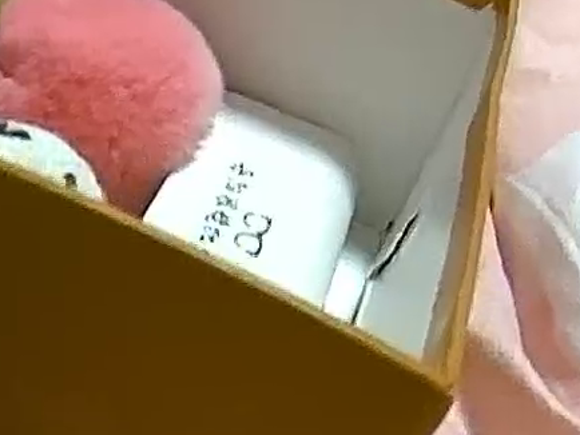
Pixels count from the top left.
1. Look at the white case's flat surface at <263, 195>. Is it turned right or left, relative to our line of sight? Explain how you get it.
Normal (right, down, forward): x=0.39, y=-0.72, z=-0.57
Result: right
